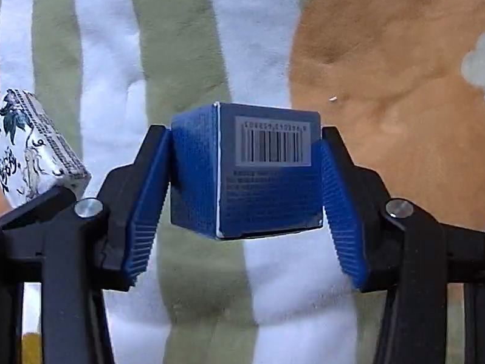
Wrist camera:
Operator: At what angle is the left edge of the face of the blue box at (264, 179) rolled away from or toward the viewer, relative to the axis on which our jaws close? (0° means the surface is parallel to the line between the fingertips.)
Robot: 25 degrees toward
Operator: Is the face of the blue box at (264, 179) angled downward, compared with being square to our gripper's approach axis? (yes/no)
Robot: No
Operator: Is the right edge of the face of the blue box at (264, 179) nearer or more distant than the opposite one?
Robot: More distant
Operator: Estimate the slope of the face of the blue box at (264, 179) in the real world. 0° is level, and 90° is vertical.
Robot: 46 degrees
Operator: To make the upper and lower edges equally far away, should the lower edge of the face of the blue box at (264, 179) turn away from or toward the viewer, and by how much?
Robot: Turn it 1 degree away from the viewer
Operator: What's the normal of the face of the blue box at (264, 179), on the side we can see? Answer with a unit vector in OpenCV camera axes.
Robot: x=0.44, y=-0.01, z=-0.90
